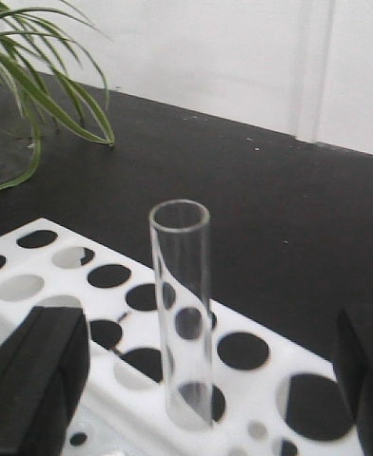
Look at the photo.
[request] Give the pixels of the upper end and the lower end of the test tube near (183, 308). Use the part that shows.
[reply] (178, 199) and (189, 429)
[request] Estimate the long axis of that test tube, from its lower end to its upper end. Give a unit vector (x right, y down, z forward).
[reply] x=-0.04, y=-0.86, z=-0.52
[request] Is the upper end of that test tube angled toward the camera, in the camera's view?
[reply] yes
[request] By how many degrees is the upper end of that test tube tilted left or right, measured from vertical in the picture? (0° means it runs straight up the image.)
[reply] 3° left
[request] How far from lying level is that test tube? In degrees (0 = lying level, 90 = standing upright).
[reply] 88°
